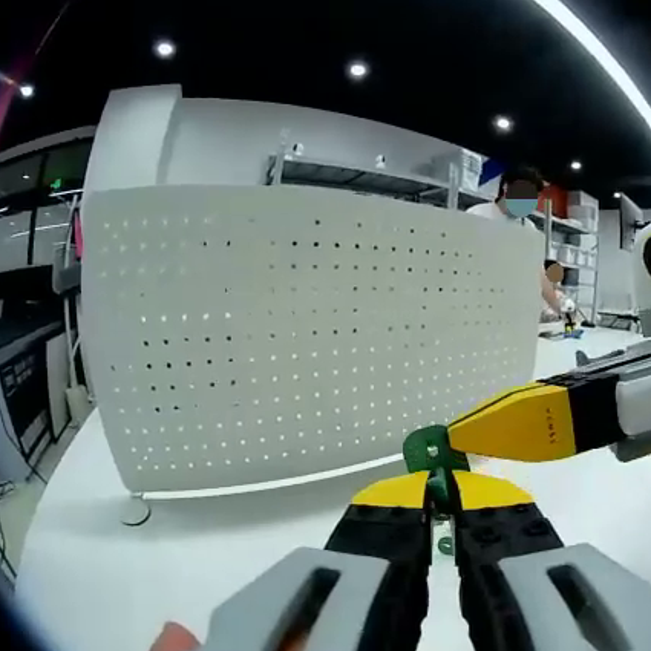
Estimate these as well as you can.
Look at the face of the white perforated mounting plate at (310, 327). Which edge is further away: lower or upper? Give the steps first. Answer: Normal (right, down, forward): x=0.28, y=0.17, z=-0.95
Result: Lower.
